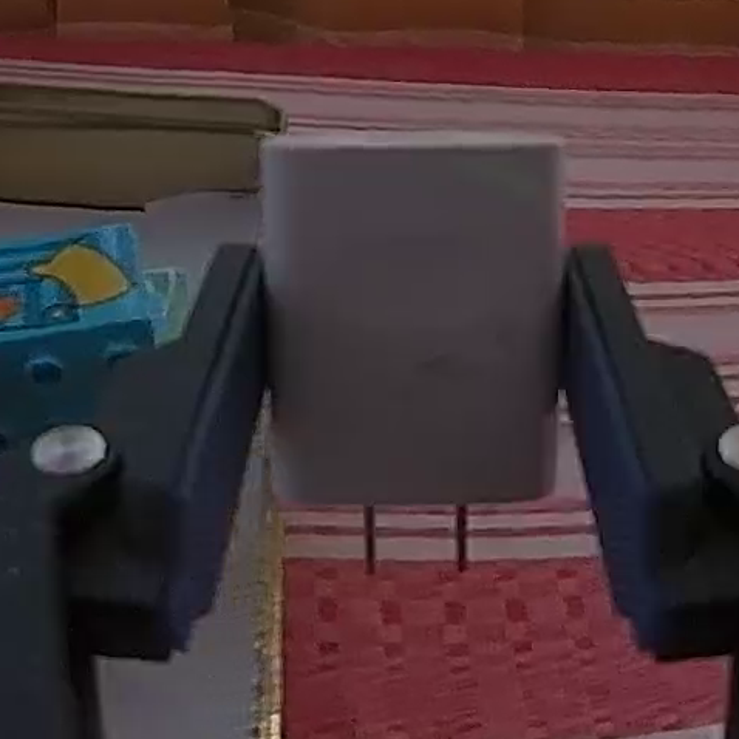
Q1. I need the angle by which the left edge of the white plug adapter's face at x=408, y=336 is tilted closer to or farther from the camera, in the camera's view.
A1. 0 degrees

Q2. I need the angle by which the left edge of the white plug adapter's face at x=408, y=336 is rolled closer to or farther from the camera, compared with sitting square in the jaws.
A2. farther from the camera by 1 degree

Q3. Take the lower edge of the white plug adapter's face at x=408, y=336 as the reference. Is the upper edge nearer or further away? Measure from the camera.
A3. nearer

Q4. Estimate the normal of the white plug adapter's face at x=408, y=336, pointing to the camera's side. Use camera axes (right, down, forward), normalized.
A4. (-0.05, 0.30, -0.95)

